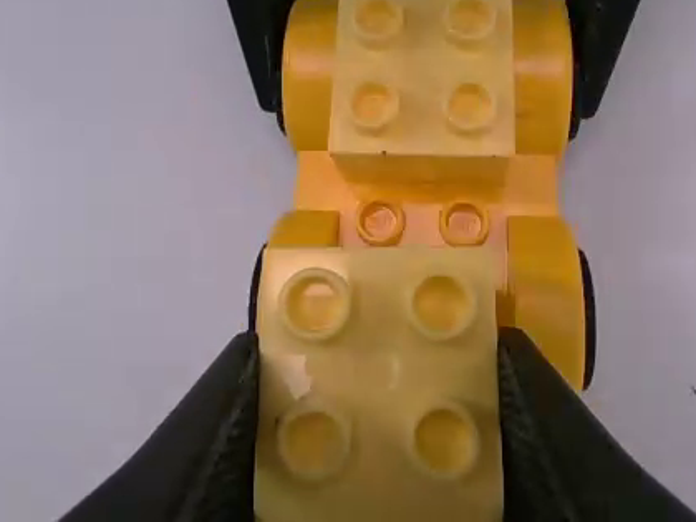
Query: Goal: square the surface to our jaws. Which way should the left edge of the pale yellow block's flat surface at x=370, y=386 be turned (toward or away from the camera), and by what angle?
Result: 0 degrees
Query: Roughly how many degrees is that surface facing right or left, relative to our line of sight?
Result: left by 2 degrees
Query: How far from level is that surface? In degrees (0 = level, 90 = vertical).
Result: 3 degrees
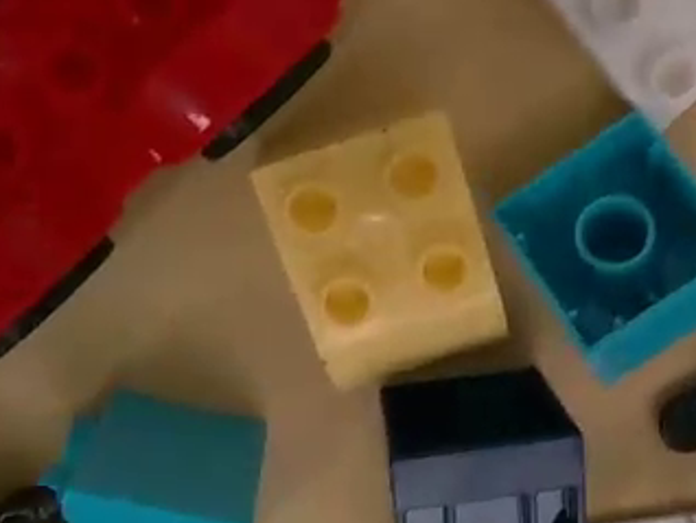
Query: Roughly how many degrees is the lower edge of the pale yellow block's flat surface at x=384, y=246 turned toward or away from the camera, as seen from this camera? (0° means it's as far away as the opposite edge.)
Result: away by 16 degrees
